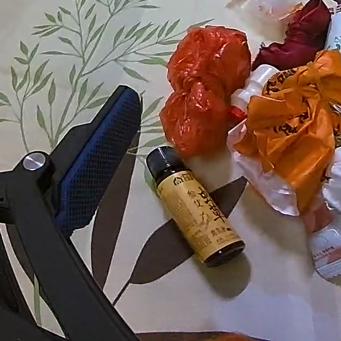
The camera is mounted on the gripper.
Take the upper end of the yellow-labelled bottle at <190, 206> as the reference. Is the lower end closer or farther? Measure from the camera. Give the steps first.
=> Ends: lower <227, 261>; upper <157, 148>
Axis, upper to lower (right, down, forward): x=0.40, y=0.77, z=-0.50
Result: Closer
